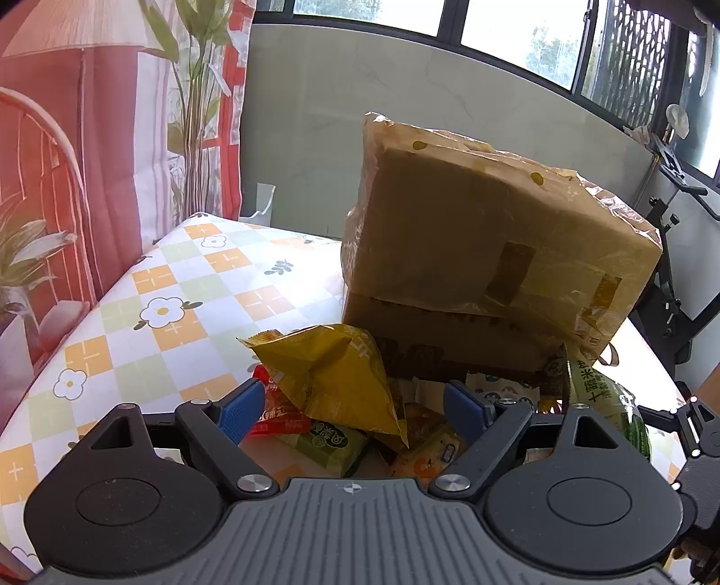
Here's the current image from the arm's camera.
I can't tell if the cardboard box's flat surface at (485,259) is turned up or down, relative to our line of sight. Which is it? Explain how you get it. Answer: Normal (right, down, forward): [-0.07, 0.57, -0.82]
Result: Down
